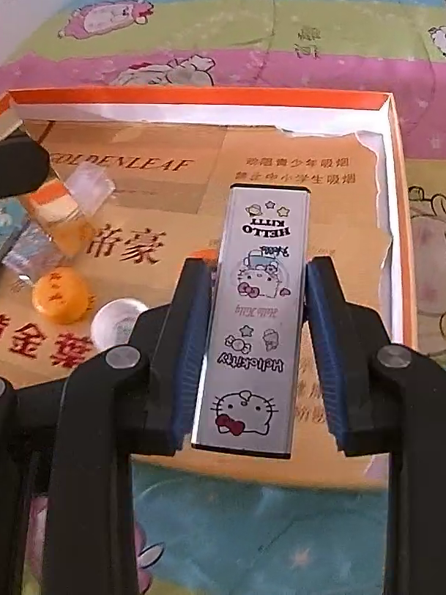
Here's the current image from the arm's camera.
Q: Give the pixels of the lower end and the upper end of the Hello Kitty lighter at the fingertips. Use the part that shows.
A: [238, 454] and [272, 185]
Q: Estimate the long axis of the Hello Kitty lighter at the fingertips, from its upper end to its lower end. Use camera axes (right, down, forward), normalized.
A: (-0.15, 0.94, -0.29)
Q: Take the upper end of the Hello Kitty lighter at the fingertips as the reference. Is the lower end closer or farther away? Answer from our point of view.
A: closer
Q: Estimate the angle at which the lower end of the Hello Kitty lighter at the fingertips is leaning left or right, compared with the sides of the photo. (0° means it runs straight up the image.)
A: 7° left
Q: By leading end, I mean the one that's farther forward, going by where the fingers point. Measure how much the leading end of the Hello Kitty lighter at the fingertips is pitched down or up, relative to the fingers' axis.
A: 39° up
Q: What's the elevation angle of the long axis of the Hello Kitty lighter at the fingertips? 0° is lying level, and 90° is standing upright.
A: 11°
